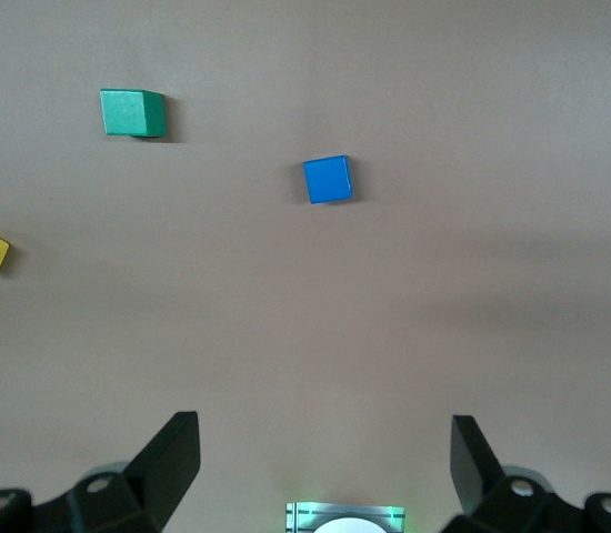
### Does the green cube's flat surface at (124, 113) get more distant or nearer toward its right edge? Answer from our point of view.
Nearer.

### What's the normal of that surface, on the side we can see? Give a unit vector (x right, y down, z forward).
[-0.14, 0.29, -0.95]

